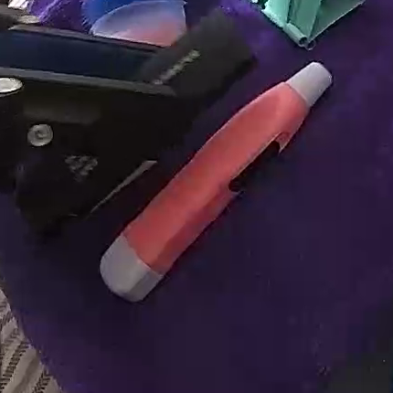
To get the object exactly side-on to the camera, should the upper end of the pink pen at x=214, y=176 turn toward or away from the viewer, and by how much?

0 degrees

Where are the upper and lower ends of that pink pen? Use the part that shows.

x=323, y=65 and x=112, y=292

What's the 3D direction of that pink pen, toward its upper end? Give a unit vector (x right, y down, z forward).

(0.69, -0.72, -0.05)

